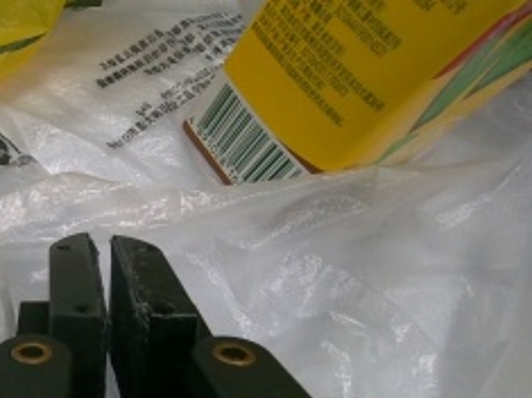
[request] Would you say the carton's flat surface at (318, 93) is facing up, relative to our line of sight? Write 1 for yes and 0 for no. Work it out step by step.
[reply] Normal (right, down, forward): (-0.56, 0.27, -0.78)
Result: 0
